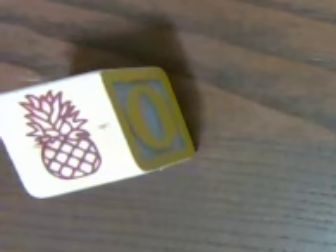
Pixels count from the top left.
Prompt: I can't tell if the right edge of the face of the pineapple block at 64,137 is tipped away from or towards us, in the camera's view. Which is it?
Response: towards

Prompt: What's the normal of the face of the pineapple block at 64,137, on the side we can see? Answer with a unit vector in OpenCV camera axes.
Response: (-0.47, 0.13, -0.87)

